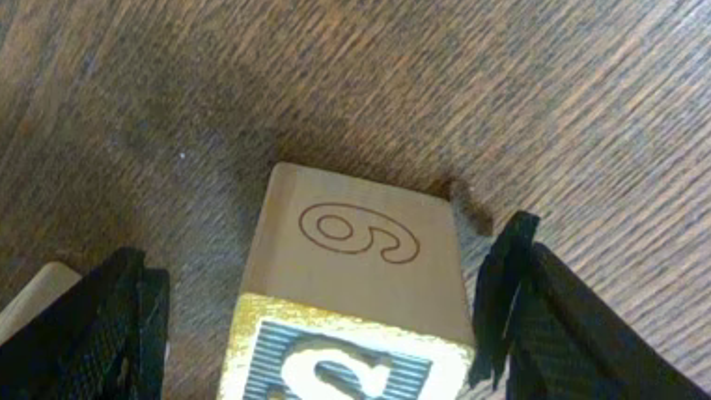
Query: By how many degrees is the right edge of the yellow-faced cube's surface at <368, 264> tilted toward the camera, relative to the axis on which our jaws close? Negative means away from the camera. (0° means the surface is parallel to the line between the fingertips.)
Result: -11
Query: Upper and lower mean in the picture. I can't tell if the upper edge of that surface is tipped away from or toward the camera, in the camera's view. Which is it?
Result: Away from the camera.
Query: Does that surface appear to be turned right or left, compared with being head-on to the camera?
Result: Right.
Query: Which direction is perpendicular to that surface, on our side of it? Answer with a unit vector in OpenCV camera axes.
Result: x=0.24, y=-0.76, z=-0.60
